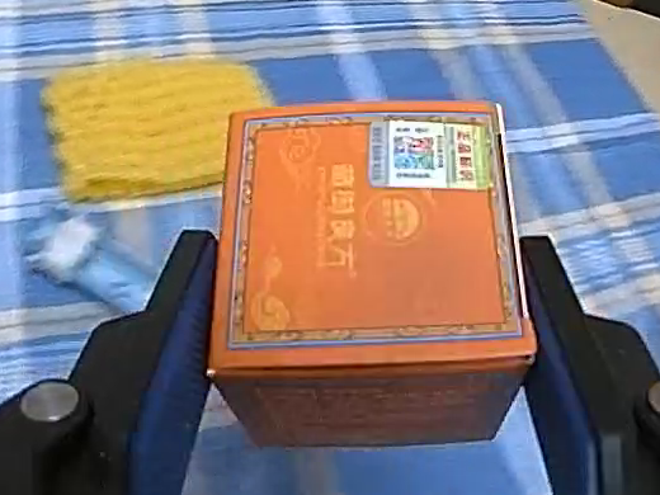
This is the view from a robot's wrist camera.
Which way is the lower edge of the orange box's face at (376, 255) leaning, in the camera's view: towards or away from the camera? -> Towards
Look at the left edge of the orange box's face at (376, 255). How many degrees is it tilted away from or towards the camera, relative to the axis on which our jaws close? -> 2 deg towards
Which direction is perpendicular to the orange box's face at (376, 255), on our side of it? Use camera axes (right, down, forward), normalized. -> (-0.01, -0.42, -0.91)
